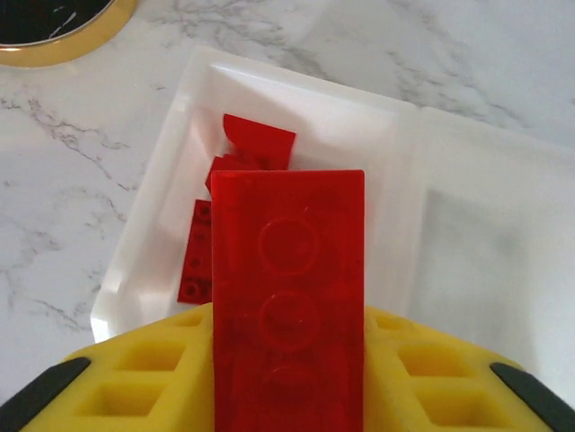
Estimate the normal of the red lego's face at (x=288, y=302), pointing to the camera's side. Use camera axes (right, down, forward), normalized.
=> [0.03, 0.04, -1.00]
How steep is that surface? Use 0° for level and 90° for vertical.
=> 16°
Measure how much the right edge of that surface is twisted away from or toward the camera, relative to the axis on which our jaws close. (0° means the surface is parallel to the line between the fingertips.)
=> 2° away
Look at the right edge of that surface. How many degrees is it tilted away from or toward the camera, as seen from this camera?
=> 2° away
